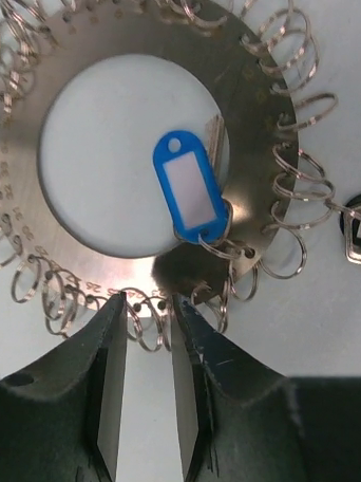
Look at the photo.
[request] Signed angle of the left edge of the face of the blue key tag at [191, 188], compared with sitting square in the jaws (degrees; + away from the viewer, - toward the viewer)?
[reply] 12
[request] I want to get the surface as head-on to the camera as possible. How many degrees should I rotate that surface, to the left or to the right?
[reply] Turn it 7° to the right.
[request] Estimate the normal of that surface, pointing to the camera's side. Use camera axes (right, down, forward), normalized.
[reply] (-0.14, 0.02, -0.99)
